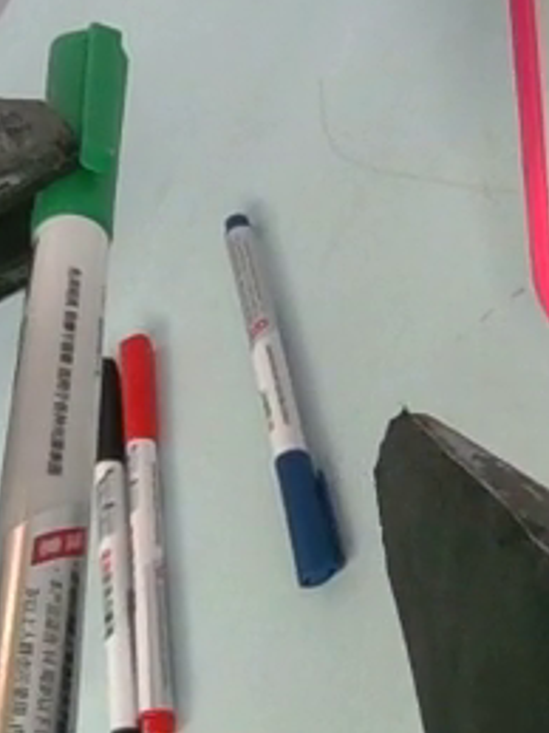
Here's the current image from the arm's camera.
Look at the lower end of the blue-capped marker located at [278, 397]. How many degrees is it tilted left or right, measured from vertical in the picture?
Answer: 14 degrees right.
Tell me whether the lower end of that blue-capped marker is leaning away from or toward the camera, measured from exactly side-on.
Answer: Toward.
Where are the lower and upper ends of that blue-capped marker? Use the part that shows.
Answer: [325, 584] and [232, 215]
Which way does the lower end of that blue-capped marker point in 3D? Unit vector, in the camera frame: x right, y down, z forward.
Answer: (0.20, 0.79, -0.57)
